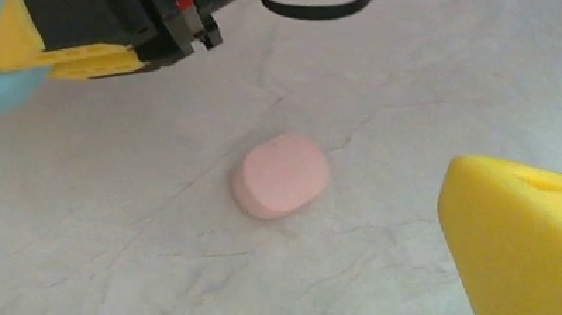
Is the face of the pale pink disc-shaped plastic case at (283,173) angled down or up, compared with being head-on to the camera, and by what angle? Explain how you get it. Normal (right, down, forward): [0.44, -0.34, -0.83]
Result: up by 21°
